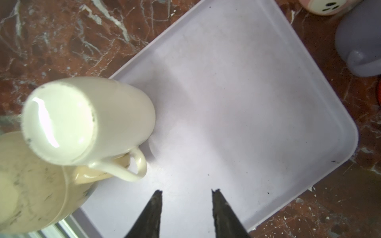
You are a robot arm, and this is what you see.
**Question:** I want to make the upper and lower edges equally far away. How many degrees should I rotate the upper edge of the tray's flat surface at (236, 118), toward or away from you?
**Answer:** Turn it away from me by 3°

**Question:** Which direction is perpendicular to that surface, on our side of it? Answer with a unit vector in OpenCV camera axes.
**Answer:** [0.01, 0.05, -1.00]

